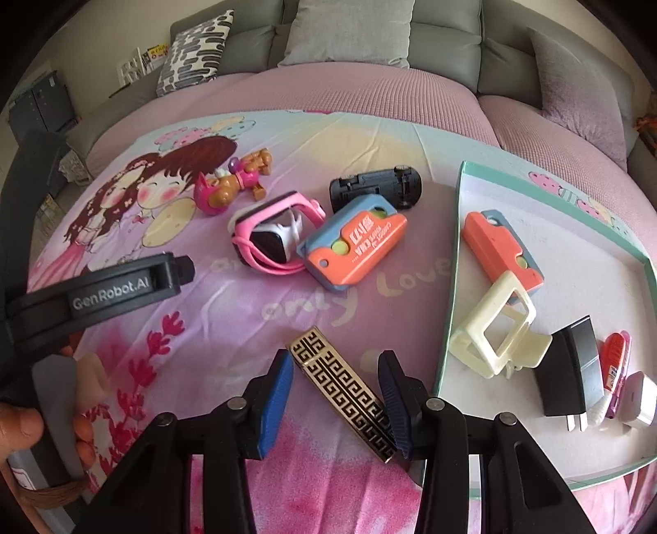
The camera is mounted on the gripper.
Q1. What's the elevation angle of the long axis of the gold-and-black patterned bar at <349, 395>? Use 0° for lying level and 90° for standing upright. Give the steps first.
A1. Ends: lower <397, 454>; upper <303, 333>
Axis, upper to lower (right, down, forward): [0.57, 0.62, -0.54]
Up: [-0.08, -0.56, -0.82]
Result: 3°

